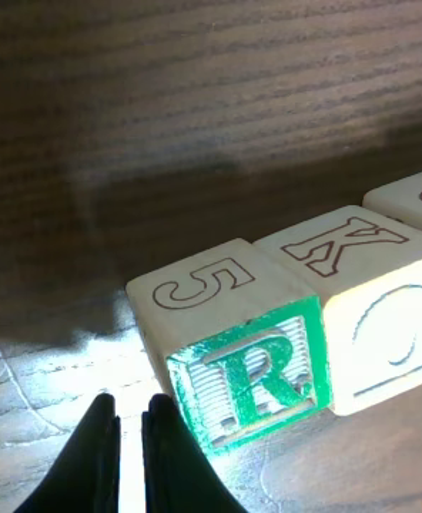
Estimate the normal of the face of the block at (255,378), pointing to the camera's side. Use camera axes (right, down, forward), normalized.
(0.36, 0.34, -0.87)
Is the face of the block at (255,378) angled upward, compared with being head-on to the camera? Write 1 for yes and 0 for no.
0
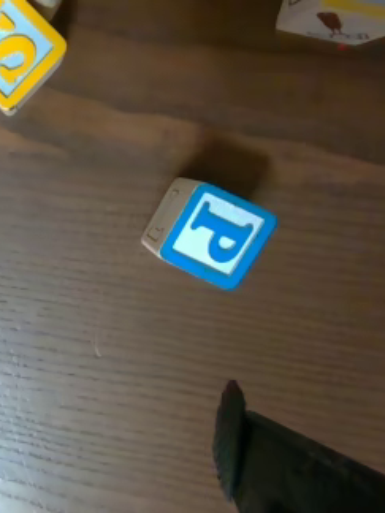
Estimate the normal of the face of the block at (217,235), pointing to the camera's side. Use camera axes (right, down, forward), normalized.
(0.27, 0.19, -0.94)
